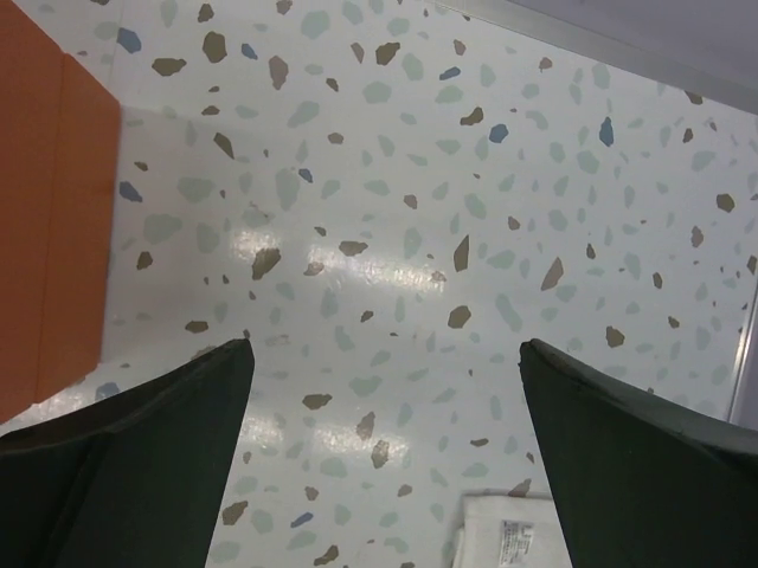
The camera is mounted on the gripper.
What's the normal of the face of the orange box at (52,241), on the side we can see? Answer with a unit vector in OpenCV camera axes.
[0.97, 0.11, 0.22]
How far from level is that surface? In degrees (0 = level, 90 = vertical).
88°
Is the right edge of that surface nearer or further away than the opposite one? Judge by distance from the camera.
Further away
